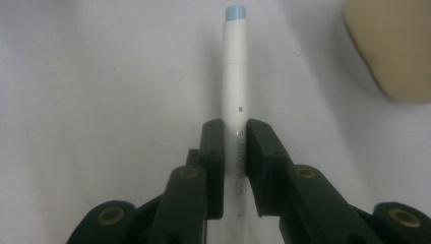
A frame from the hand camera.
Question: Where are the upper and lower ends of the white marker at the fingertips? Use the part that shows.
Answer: <236, 5> and <234, 243>

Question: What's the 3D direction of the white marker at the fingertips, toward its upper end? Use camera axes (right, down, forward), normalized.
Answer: [0.00, -1.00, -0.06]

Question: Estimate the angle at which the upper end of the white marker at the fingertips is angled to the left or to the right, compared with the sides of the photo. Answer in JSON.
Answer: {"direction": "none", "degrees": 0}

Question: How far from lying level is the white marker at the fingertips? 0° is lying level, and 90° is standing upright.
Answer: 10°

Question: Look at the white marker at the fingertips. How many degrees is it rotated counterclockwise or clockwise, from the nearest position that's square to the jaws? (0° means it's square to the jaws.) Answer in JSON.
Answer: {"direction": "none", "degrees": 0}

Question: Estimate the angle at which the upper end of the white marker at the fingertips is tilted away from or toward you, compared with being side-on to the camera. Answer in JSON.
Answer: {"direction": "toward", "degrees": 5}

